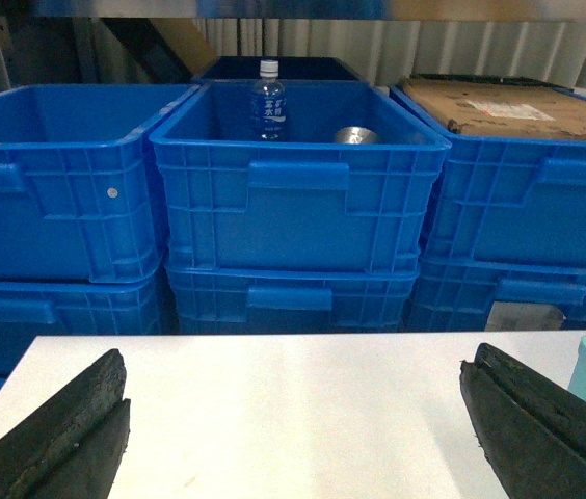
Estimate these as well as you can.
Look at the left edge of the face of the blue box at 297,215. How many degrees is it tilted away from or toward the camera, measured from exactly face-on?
Toward by 3°

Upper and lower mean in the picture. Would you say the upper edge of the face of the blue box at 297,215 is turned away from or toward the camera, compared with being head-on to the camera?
Toward

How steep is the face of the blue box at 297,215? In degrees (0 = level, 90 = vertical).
88°

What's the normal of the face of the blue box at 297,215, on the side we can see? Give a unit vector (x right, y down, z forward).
[0.04, 0.53, -0.85]

